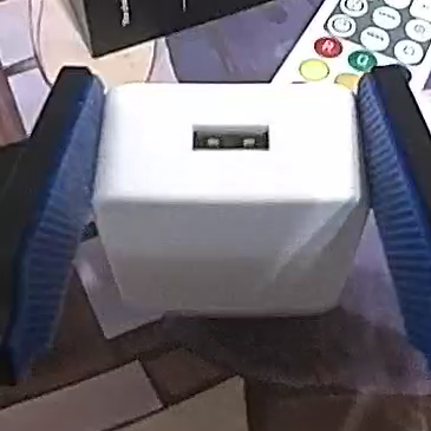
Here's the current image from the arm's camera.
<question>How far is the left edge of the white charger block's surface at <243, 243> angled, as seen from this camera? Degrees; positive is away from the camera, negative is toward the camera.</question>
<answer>-3</answer>
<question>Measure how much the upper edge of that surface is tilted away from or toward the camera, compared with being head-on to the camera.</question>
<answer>63 degrees toward</answer>
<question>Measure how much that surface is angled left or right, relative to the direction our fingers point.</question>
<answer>0 degrees</answer>
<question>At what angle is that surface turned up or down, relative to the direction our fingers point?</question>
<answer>20 degrees down</answer>
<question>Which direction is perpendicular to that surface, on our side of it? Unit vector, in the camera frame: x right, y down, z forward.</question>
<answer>(0.00, 0.87, -0.49)</answer>
